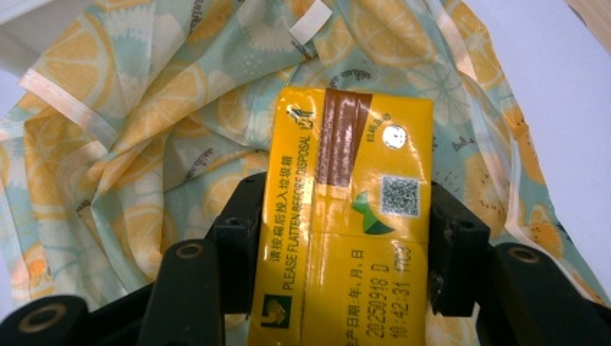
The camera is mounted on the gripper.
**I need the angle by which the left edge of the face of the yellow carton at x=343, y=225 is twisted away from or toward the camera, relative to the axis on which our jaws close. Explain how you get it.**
Normal (right, down, forward): x=-0.01, y=-0.21, z=-0.98
Line between the fingertips: x=1.00, y=0.01, z=0.01
Result: 1 degree away

